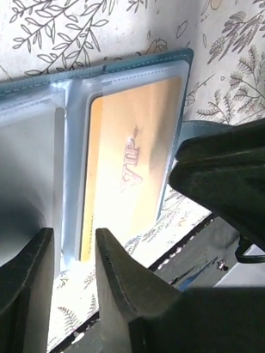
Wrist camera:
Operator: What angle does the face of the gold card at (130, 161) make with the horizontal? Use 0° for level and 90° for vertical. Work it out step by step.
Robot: Normal (right, down, forward): (0.74, 0.43, -0.53)
Up: (0.72, 0.44, -0.53)
Result: 1°.
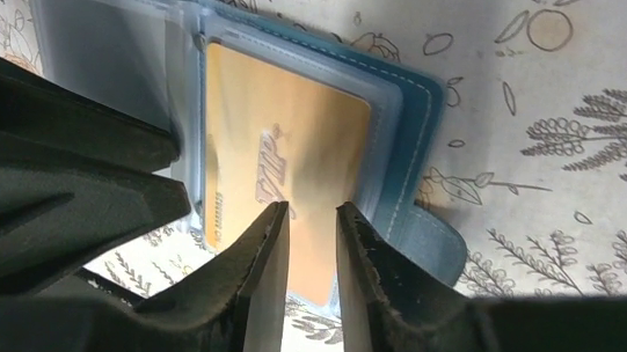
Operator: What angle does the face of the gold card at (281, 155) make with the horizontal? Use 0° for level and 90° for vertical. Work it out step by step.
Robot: Normal (right, down, forward): (-0.47, 0.46, -0.75)
Up: (-0.51, 0.48, -0.71)
Result: 3°.
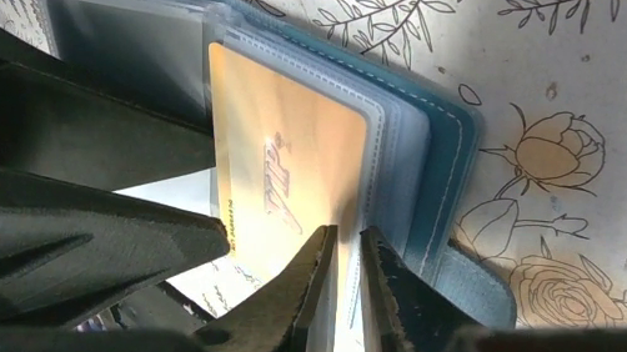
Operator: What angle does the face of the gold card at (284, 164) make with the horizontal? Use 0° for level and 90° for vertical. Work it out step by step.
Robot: Normal (right, down, forward): (-0.63, 0.43, -0.65)
Up: (-0.68, 0.44, -0.58)
Result: 5°.
